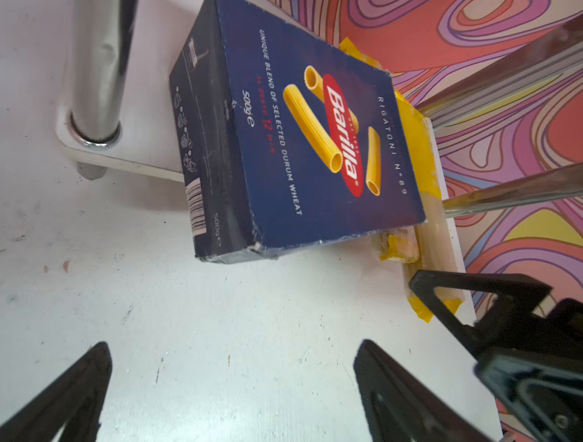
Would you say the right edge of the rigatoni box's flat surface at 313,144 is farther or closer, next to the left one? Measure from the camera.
farther

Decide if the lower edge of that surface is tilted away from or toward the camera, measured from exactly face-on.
toward

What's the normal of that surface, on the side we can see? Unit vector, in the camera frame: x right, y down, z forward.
x=0.72, y=-0.20, z=-0.67

